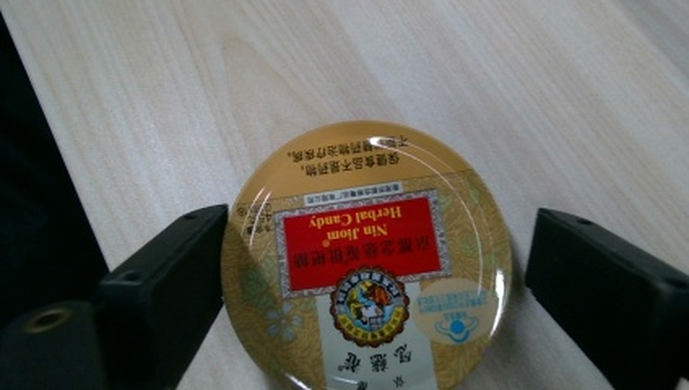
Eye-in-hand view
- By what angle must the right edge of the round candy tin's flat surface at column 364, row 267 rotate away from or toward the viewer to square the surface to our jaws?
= Turn it 3 degrees away from the viewer.
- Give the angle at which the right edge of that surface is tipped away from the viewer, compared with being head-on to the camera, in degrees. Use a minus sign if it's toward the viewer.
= 0
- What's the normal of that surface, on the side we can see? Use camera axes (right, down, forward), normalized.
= [-0.05, -0.20, -0.98]
